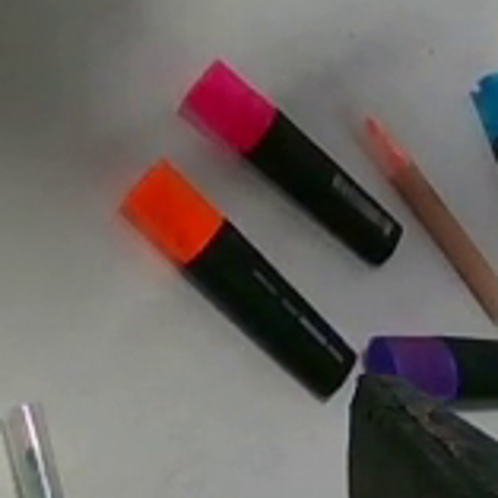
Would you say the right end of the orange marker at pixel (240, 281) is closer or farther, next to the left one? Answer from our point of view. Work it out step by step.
Ends: right (345, 380); left (136, 184)
Axis, left to right (right, down, forward): (0.72, 0.68, 0.18)
Result: Farther.
